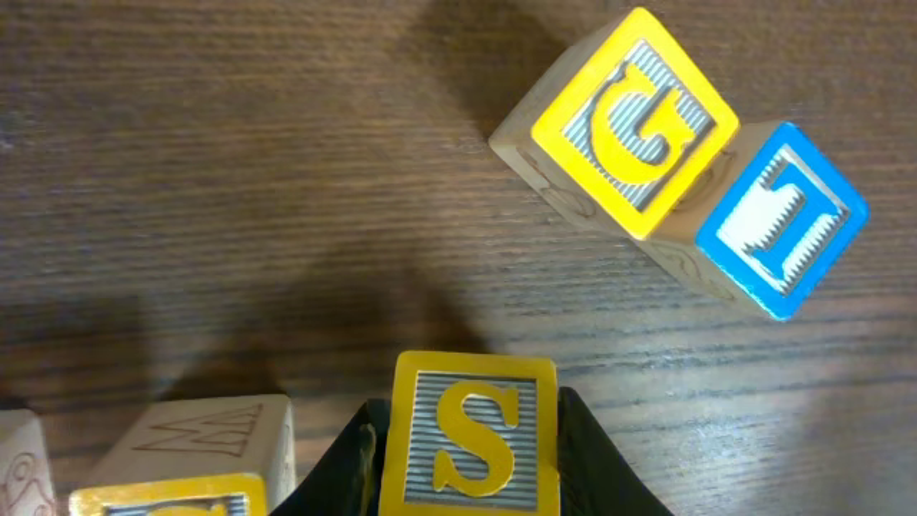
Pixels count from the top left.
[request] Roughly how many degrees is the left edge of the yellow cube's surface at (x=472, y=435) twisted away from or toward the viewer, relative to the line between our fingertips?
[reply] 1° toward
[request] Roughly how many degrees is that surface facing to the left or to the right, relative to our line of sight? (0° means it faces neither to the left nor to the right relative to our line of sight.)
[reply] 3° right
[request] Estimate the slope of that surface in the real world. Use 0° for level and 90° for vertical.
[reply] 35°
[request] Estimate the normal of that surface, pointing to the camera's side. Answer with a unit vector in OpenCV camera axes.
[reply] (0.02, -0.41, -0.91)
